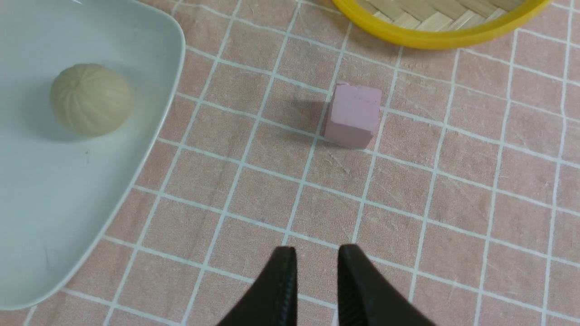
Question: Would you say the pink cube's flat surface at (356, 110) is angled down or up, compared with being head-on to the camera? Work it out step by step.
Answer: Normal (right, down, forward): [0.07, -0.34, -0.94]
Result: Up.

